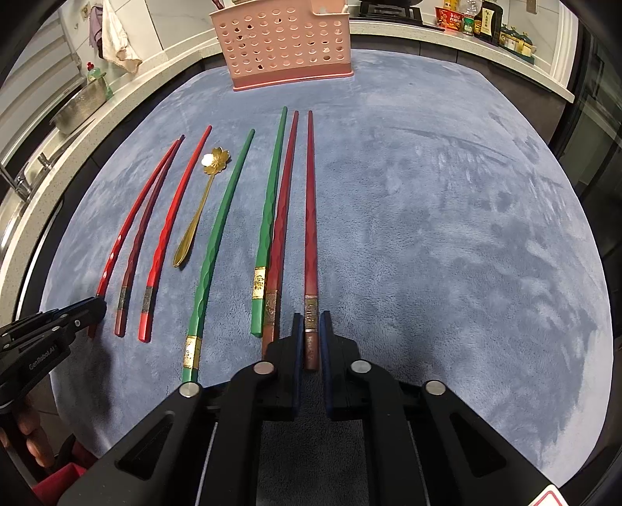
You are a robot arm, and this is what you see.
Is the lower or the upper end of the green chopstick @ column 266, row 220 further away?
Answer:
upper
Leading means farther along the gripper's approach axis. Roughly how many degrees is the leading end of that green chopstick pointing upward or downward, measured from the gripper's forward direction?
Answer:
up by 47 degrees
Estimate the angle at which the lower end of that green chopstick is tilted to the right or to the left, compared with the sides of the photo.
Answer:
left by 8 degrees
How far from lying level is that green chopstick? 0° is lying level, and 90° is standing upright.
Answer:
1 degree
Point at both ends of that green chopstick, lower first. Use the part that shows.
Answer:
column 255, row 336 and column 286, row 106
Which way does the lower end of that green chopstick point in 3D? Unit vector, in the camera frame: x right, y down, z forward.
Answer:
x=0.00, y=0.86, z=-0.51
